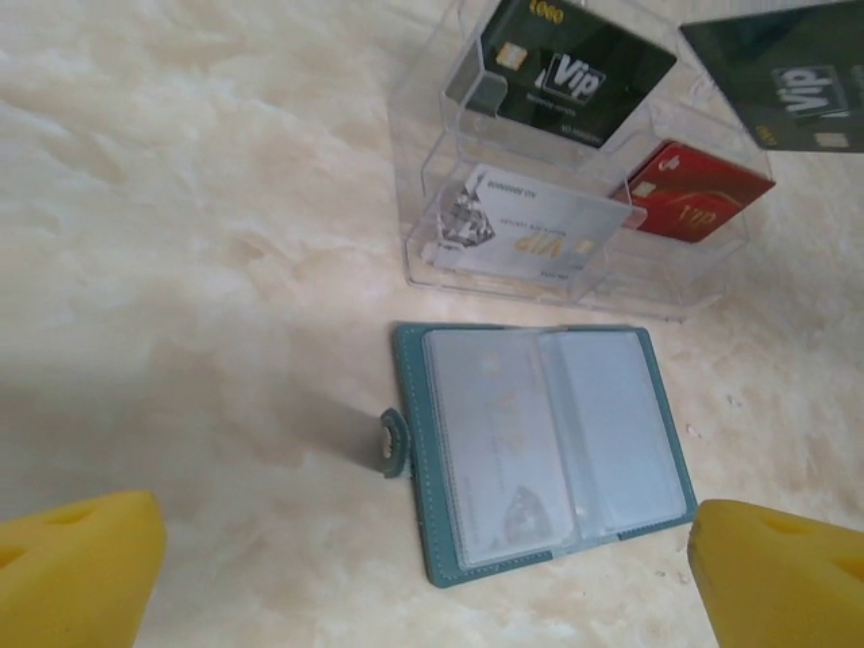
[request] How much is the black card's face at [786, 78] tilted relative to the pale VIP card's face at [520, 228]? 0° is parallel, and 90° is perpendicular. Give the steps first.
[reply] Normal (right, down, forward): (-0.38, 0.92, -0.03)
Other normal: (0.25, 0.78, -0.57)
Result: 50 degrees
